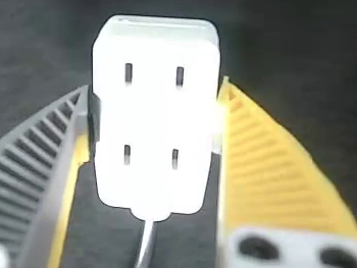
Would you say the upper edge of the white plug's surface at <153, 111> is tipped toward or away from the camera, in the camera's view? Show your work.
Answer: Normal (right, down, forward): (0.01, 0.57, -0.82)
Result: toward the camera
